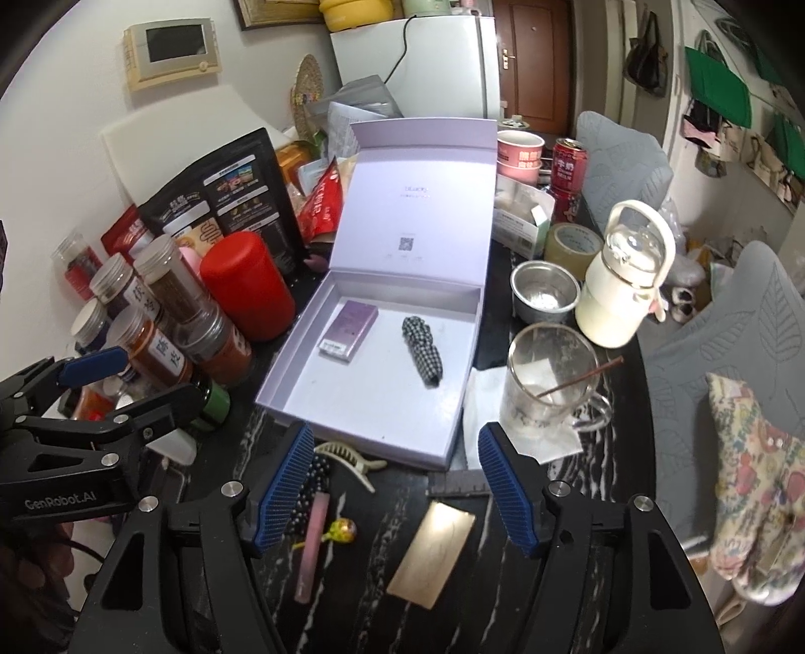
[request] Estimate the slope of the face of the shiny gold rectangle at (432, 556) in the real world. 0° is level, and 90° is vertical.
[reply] 2°
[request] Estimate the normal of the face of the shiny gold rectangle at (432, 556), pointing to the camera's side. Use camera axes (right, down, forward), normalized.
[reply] x=-0.15, y=-0.63, z=-0.76
